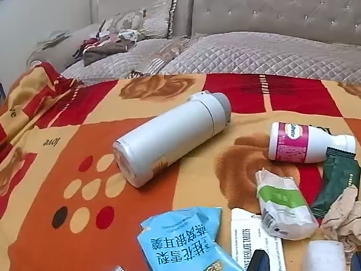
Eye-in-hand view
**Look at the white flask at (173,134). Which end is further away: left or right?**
Right

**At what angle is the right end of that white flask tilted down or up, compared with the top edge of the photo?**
32 degrees up

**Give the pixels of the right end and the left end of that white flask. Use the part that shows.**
(230,102) and (120,170)

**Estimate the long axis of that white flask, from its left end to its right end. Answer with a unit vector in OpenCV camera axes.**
[0.76, -0.44, 0.47]

